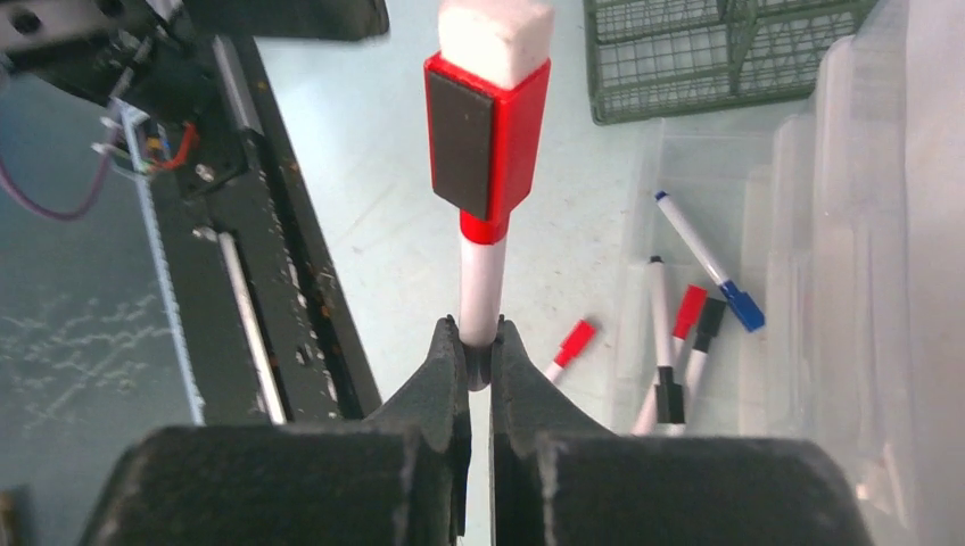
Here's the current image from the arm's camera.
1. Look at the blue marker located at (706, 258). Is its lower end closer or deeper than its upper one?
closer
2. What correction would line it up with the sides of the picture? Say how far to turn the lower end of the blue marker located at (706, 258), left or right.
turn it left by 37 deg
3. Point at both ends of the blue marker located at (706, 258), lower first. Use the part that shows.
(759, 328) and (656, 193)
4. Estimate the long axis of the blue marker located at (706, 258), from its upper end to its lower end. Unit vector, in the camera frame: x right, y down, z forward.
[0.44, 0.81, -0.37]
